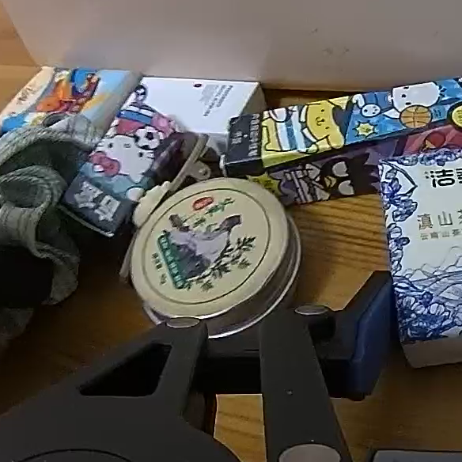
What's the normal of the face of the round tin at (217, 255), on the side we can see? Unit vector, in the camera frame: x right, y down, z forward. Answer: (-0.34, -0.59, -0.73)
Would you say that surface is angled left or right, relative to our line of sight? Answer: left
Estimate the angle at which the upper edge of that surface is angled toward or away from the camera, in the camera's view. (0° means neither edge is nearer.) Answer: 37° away from the camera
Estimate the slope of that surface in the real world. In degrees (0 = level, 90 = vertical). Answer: 2°
